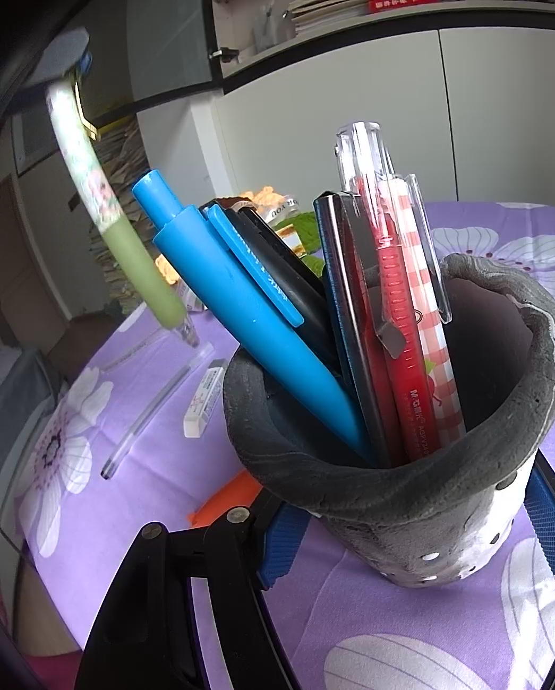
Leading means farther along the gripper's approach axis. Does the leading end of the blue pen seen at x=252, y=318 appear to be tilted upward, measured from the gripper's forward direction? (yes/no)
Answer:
no
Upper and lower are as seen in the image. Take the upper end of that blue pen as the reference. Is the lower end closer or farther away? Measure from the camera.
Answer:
farther away
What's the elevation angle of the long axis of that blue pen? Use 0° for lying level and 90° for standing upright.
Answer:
73°
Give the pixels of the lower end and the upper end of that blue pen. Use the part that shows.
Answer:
x=380, y=449 and x=144, y=176
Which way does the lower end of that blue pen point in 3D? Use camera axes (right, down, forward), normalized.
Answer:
x=0.64, y=0.67, z=0.38
